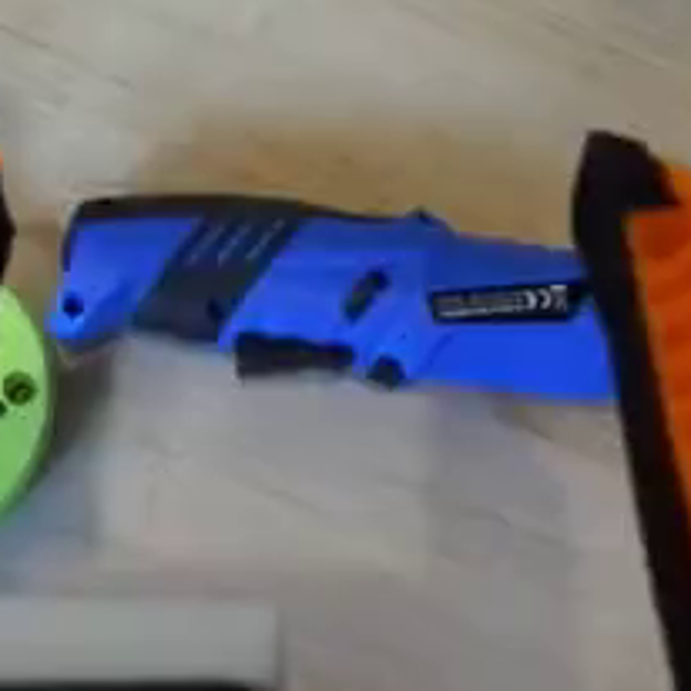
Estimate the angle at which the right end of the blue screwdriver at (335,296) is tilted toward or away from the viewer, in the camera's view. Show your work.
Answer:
Ends: right (622,337); left (58,257)
Axis, left to right (right, down, forward): x=0.99, y=0.14, z=0.05
Result: away from the viewer by 2 deg
